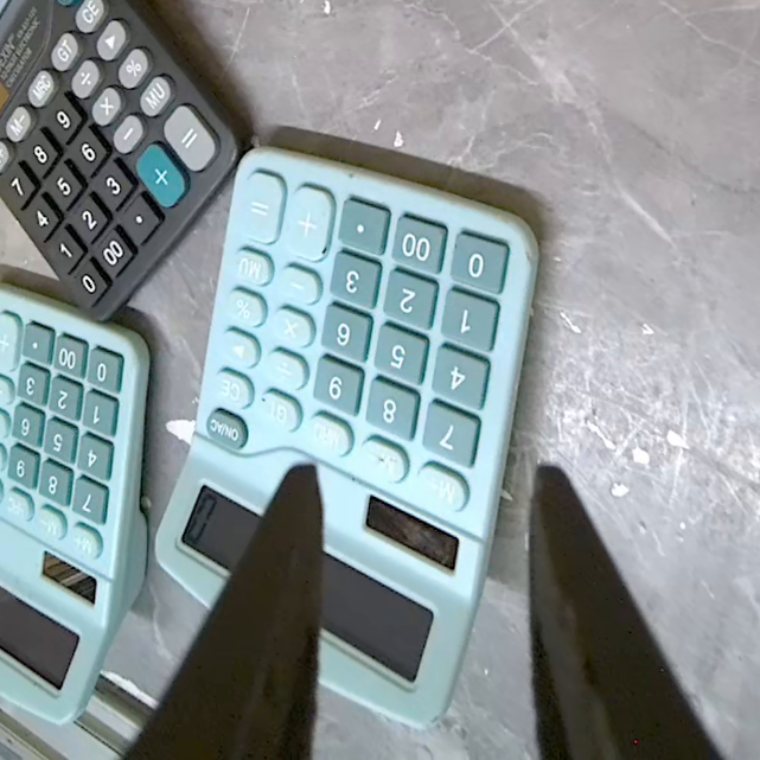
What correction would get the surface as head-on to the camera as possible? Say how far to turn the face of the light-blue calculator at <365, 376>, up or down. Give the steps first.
Normal (right, down, forward): (-0.48, 0.22, -0.85)
Result: turn it 14° up
